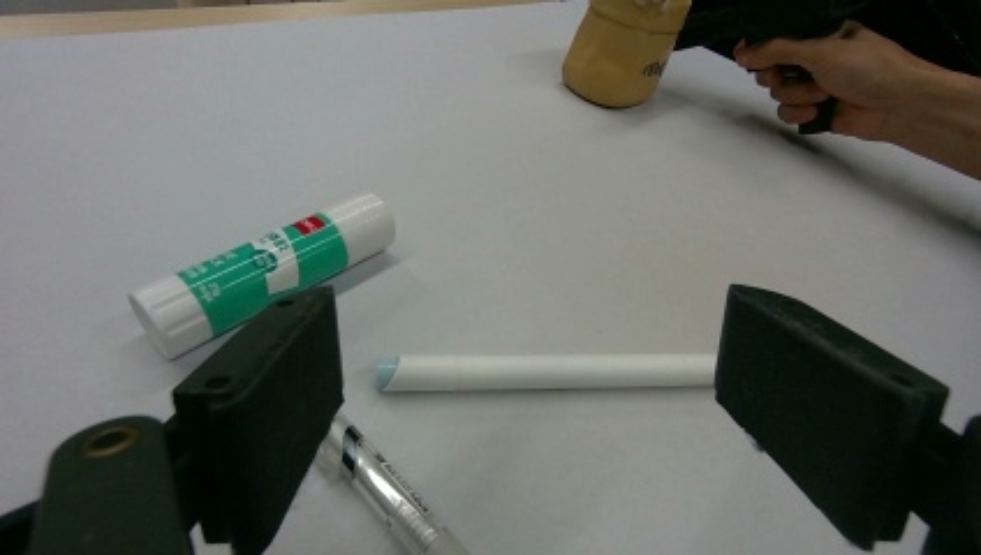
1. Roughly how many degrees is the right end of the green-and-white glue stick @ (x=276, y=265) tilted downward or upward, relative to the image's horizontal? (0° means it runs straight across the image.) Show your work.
Ends: right (x=390, y=212); left (x=143, y=329)
Result: 26 deg upward
